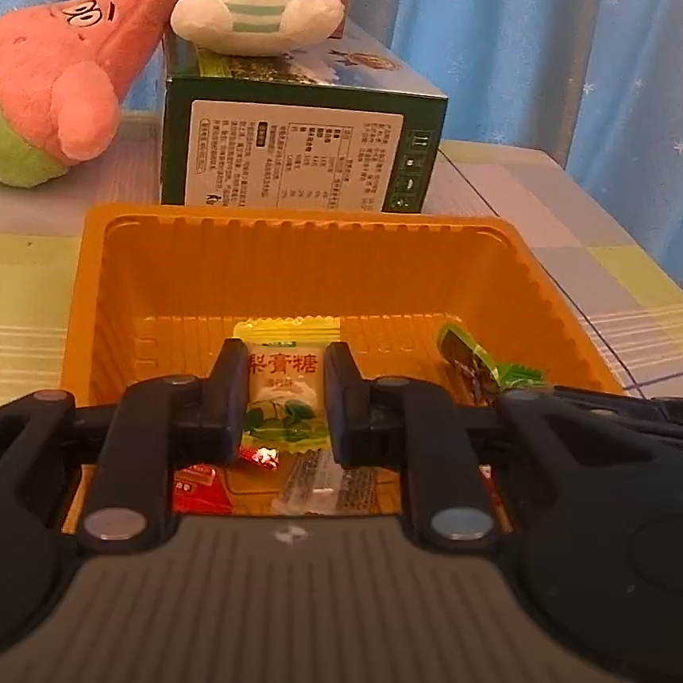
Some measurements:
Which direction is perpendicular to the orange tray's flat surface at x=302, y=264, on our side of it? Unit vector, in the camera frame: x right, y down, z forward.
(0.27, 0.56, -0.78)
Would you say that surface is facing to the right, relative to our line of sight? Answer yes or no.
yes
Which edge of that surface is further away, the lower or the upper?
lower
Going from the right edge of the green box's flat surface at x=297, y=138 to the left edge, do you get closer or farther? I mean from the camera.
closer
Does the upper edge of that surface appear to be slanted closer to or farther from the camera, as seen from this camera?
closer
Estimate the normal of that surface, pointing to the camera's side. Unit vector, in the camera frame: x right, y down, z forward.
(0.27, 0.65, -0.71)
